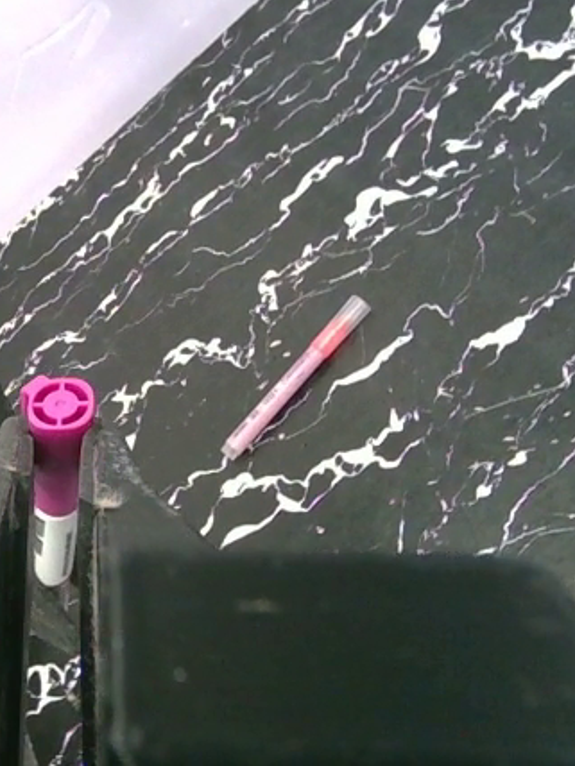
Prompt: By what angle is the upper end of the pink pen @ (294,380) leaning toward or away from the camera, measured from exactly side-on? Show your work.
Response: Ends: upper (364,300); lower (225,457)
Axis, lower to upper (right, down, forward): (0.65, -0.75, 0.09)
Result: 6 deg away from the camera

